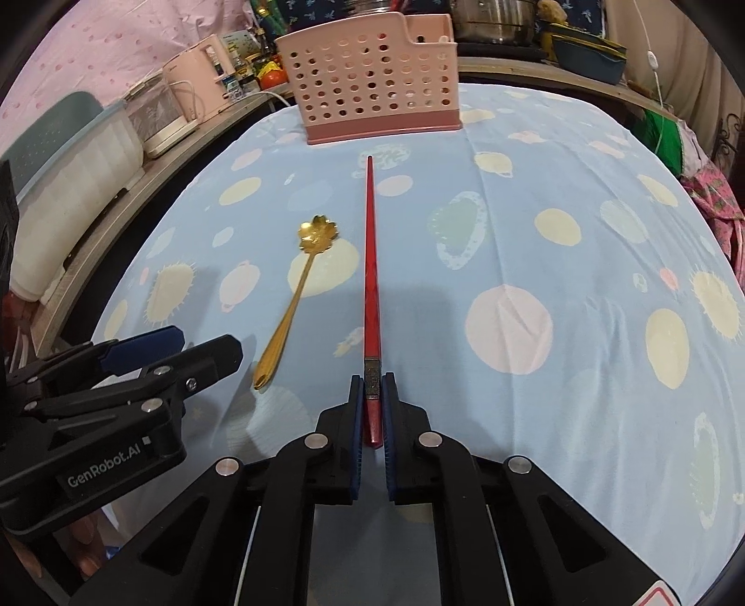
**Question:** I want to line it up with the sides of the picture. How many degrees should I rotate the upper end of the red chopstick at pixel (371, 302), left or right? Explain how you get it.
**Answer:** Ends: upper (369, 156); lower (373, 448)
Result: Turn it right by 1°

